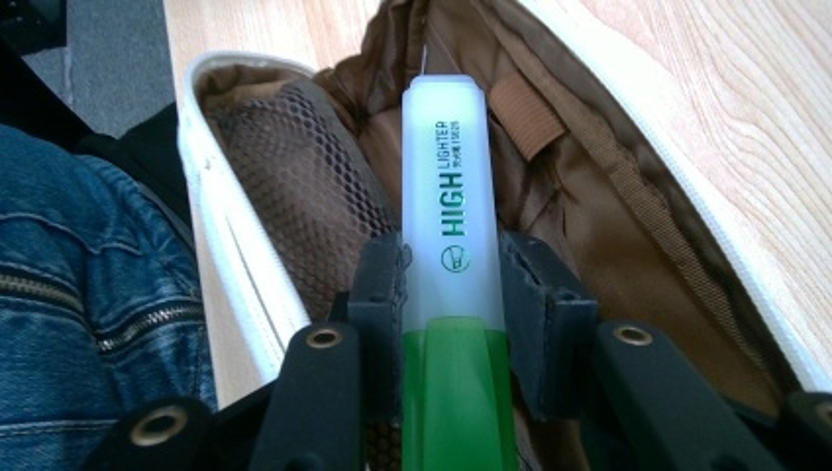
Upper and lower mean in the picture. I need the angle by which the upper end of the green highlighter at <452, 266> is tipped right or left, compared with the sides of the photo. left by 2 degrees
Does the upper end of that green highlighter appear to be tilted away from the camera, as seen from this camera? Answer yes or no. yes
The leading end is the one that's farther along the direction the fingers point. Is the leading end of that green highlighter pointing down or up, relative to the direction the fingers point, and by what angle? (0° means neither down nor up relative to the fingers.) up by 42 degrees
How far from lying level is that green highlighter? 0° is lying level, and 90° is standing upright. 15 degrees
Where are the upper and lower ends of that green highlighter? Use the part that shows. <446, 74> and <458, 470>
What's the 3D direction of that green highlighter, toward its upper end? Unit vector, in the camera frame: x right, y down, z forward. [0.02, -0.87, 0.50]
